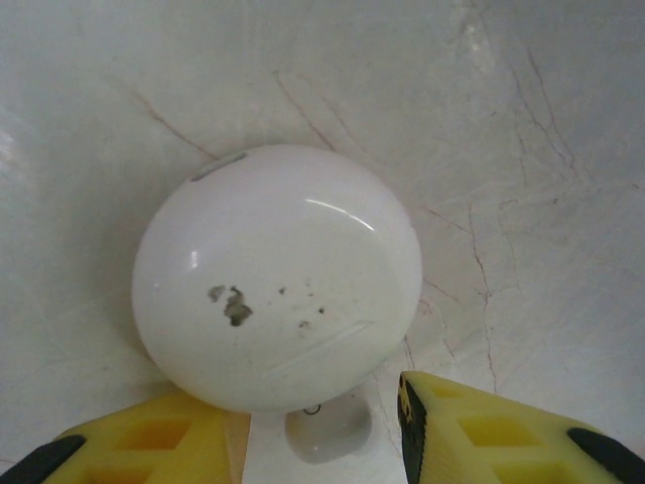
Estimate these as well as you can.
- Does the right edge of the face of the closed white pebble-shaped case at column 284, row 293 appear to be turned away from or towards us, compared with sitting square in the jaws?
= away from us
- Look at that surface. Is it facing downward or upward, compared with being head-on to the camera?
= downward
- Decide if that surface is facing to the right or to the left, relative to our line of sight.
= to the right
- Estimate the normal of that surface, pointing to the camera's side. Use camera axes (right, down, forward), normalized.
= x=0.21, y=0.33, z=-0.92
